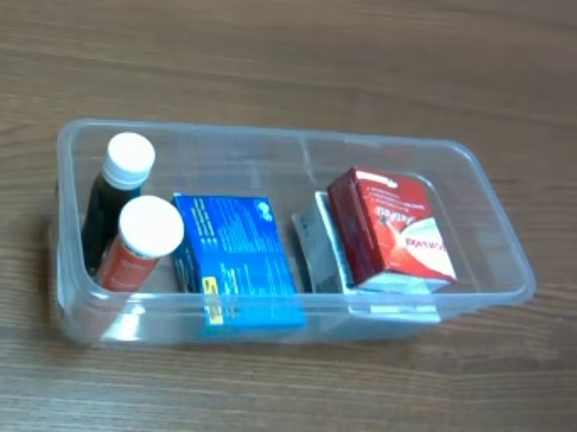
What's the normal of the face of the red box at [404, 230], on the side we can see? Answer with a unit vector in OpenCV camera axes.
[0.65, -0.49, -0.59]
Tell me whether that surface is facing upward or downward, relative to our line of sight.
upward
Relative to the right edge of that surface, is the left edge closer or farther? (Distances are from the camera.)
closer
